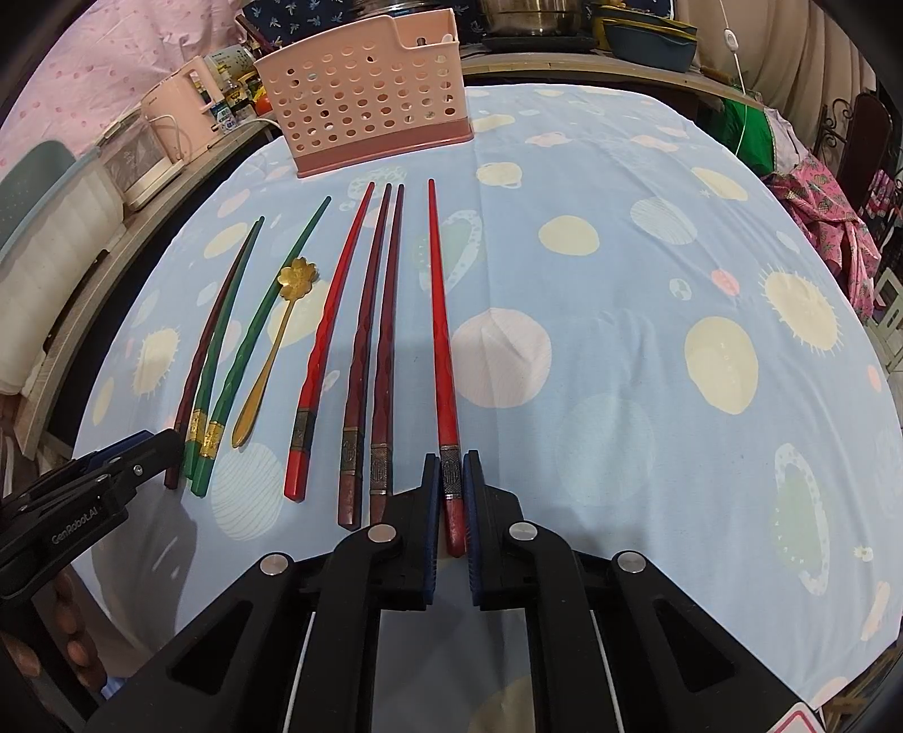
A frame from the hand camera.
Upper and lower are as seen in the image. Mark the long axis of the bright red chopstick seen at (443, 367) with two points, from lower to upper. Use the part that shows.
(458, 556) and (430, 179)

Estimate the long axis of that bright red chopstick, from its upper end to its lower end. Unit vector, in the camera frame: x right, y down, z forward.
(0.07, 0.82, -0.57)

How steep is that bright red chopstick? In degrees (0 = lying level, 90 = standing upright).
2 degrees

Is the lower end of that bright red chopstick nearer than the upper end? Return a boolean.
true

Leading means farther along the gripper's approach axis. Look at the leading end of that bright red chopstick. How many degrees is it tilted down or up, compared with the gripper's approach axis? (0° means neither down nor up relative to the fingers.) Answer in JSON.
{"direction": "up", "degrees": 43}

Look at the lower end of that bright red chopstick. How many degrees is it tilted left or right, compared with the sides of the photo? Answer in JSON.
{"direction": "right", "degrees": 4}

